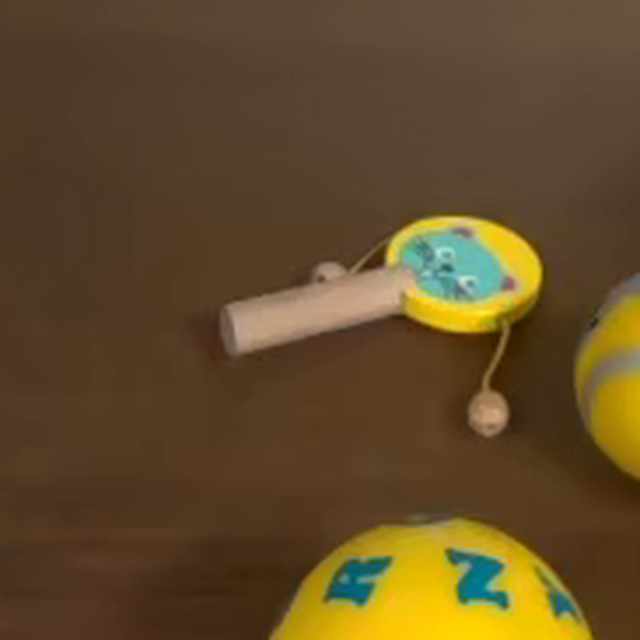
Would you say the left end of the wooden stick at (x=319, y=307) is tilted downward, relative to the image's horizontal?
yes
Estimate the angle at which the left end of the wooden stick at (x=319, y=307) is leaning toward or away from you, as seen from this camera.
toward by 20°
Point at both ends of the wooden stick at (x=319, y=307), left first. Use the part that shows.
(x=222, y=331) and (x=413, y=284)
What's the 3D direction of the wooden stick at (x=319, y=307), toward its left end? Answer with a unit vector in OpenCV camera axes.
(-0.92, 0.22, -0.34)
